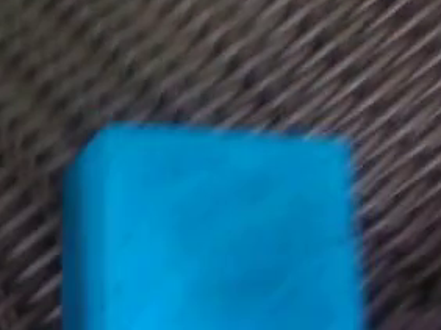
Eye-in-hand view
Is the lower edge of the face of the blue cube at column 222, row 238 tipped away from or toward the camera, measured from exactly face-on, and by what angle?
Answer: 8 deg toward
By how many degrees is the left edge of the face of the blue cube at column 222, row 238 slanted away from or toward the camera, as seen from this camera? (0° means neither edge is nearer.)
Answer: 17 deg toward
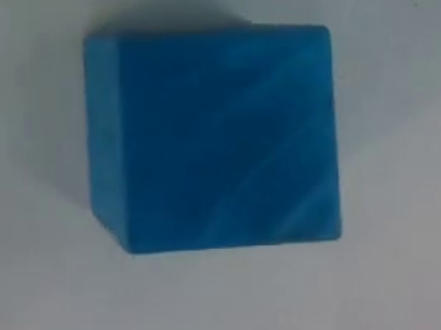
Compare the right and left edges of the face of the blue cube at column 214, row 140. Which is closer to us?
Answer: left
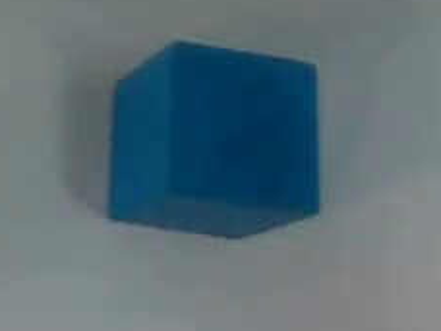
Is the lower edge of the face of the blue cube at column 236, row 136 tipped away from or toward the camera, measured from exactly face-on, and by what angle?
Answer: 16 deg toward
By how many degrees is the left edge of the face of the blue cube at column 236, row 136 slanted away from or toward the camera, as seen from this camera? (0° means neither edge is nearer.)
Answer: 25 deg toward
